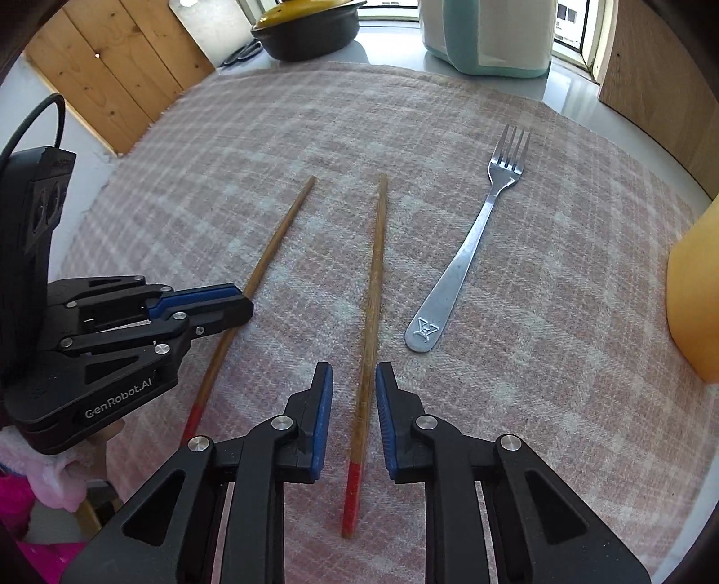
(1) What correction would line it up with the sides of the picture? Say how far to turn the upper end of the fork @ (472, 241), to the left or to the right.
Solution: turn it to the left by 26°
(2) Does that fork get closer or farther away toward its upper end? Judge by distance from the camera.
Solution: farther away
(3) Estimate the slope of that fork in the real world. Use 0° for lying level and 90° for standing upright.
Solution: 0°
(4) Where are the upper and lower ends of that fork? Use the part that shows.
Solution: (520, 127) and (412, 351)
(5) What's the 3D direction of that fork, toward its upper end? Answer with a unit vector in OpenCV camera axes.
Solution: (0.53, -0.82, 0.19)
